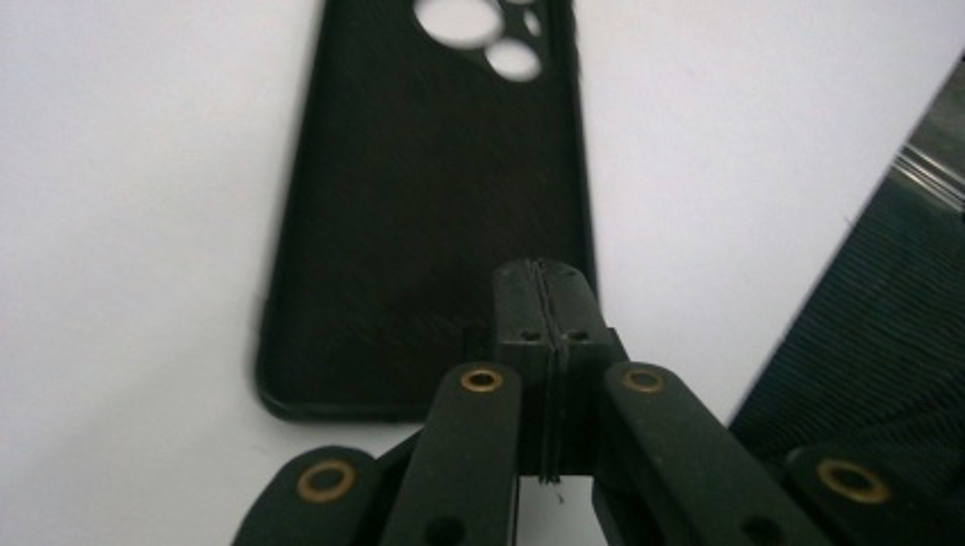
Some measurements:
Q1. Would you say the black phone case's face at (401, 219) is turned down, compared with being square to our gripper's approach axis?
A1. No

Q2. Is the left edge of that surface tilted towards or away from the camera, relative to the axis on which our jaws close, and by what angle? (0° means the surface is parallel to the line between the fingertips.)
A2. 7° towards the camera

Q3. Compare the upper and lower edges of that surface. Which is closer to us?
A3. The lower edge

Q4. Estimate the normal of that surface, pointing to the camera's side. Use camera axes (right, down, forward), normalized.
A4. x=0.13, y=-0.40, z=-0.91

